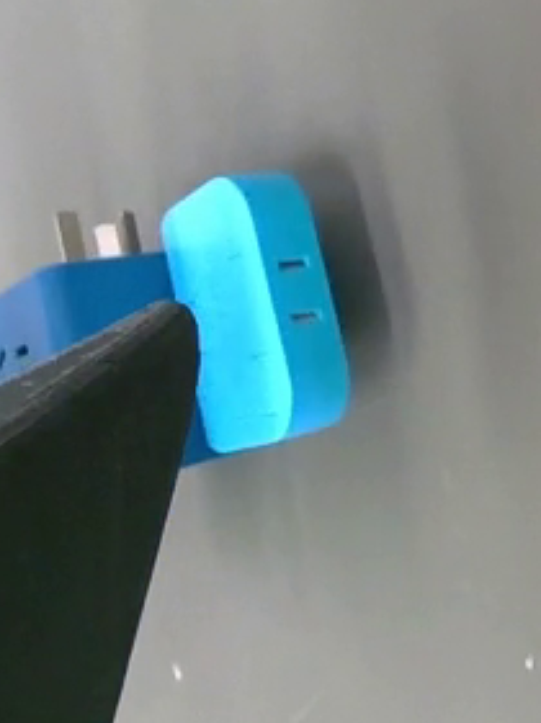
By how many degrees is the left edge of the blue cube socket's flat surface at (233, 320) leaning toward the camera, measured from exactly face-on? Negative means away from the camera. -56
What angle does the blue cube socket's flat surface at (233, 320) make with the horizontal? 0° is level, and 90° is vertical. 1°
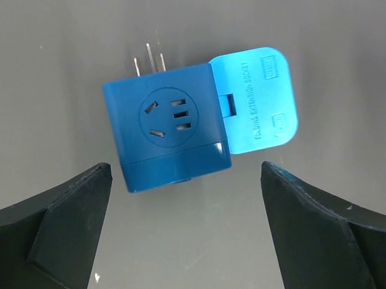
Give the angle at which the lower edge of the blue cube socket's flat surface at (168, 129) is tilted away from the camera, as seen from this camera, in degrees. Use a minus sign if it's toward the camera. 1
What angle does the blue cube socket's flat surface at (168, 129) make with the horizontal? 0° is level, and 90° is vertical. 1°
